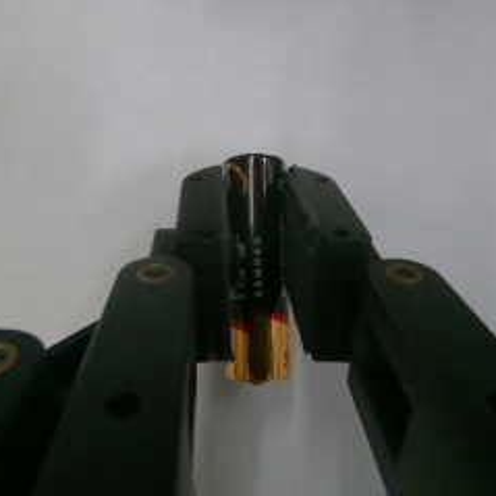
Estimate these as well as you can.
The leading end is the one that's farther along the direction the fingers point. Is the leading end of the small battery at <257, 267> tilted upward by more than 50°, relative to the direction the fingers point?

yes

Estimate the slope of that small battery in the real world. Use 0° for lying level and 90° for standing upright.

5°

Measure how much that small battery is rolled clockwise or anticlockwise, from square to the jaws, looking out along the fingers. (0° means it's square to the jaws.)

2° anticlockwise

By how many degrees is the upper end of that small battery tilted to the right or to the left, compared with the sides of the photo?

3° to the left

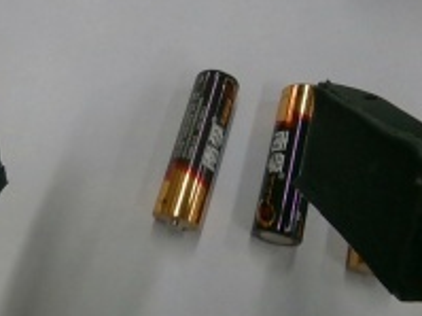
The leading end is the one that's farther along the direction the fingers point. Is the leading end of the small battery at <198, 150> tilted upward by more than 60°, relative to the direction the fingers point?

no

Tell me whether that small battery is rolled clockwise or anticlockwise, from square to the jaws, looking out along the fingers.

clockwise

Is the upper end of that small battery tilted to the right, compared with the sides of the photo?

yes

